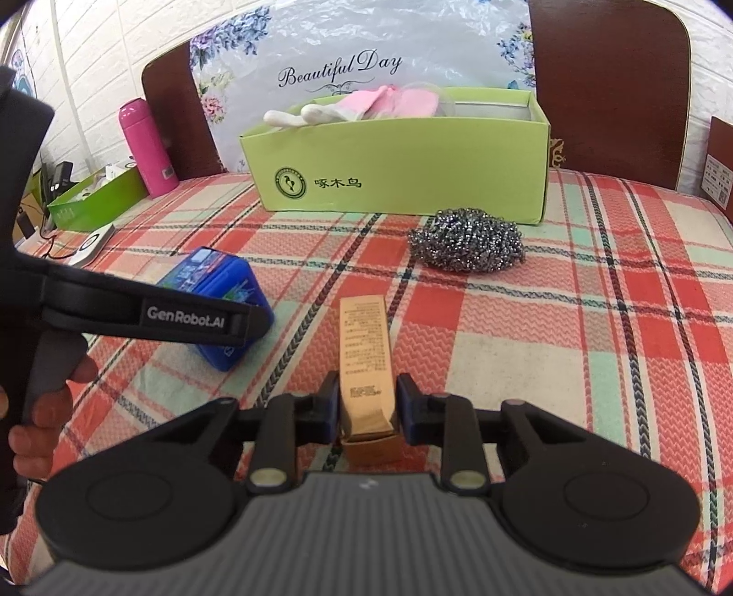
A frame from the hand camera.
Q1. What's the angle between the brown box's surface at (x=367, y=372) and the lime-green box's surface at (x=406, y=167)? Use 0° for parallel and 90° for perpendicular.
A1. 86 degrees

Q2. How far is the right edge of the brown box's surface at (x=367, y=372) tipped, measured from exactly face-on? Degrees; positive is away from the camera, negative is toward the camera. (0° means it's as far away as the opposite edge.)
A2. -7

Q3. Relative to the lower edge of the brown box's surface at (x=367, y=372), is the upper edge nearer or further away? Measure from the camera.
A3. further away

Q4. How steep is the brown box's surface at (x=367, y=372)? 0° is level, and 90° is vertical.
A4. 3 degrees

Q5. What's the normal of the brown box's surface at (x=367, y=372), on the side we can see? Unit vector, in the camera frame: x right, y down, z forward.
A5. x=-0.10, y=-0.74, z=-0.67

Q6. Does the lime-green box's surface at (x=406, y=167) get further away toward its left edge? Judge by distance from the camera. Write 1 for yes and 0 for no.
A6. 1

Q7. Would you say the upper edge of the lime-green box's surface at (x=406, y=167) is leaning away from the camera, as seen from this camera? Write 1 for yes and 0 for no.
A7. 0

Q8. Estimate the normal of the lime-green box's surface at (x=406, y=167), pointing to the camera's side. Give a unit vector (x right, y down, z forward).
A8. x=-0.34, y=0.70, z=-0.63

